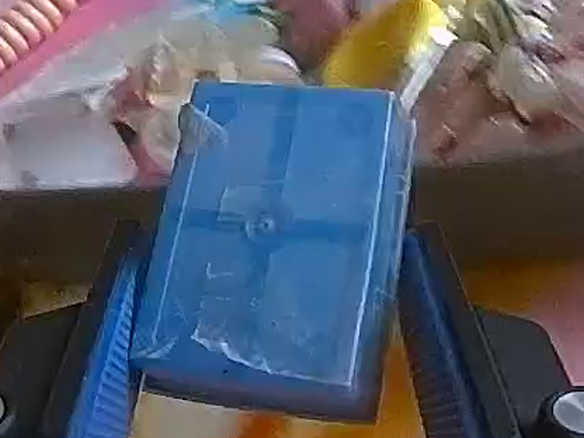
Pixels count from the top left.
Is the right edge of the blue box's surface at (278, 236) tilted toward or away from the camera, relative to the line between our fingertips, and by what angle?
toward by 4°

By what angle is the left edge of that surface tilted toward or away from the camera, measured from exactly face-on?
away by 4°

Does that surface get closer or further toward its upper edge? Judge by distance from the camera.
further

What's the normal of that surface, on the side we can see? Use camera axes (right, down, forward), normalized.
(-0.06, -0.34, -0.94)

